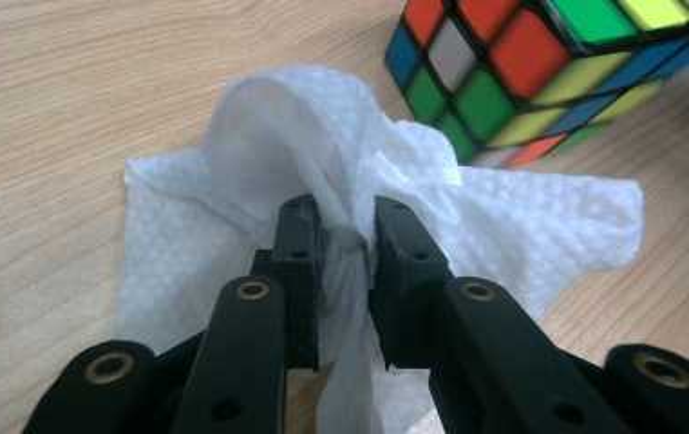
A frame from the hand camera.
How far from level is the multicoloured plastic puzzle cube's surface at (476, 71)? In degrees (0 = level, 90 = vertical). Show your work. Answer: Normal (right, down, forward): (-0.85, 0.36, -0.38)
Up: (0.23, -0.39, -0.89)
Result: 90°
